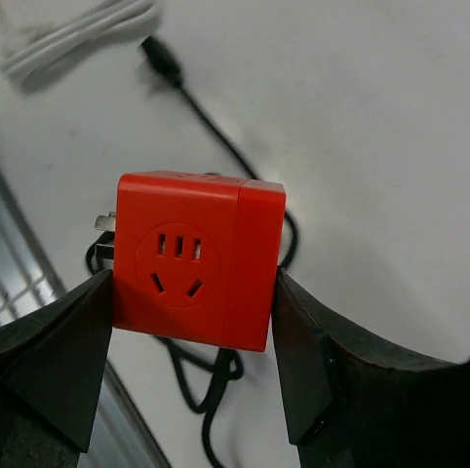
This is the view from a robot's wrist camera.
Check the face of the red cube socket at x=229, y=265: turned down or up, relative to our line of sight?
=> Down.
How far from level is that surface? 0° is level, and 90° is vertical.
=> 19°.
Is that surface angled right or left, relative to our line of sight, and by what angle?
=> 6° left.
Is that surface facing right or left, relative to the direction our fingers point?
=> Left.
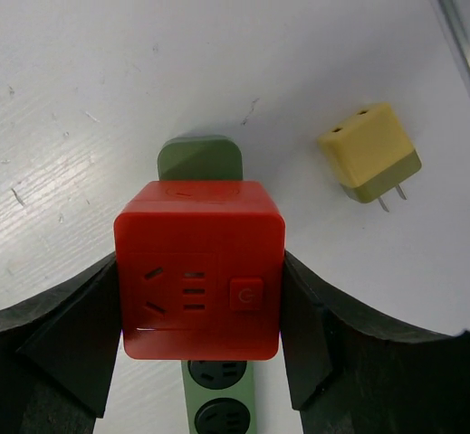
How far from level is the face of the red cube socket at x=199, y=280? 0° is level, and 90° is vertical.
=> 5°.
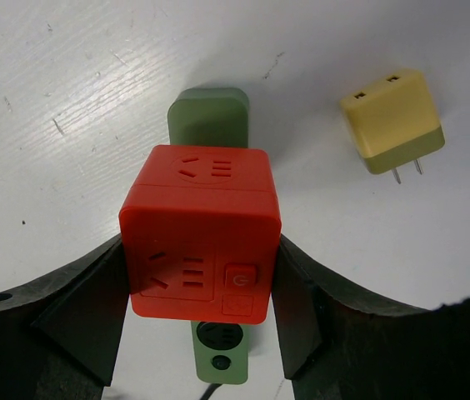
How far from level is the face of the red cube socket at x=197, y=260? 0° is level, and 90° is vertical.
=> 4°.
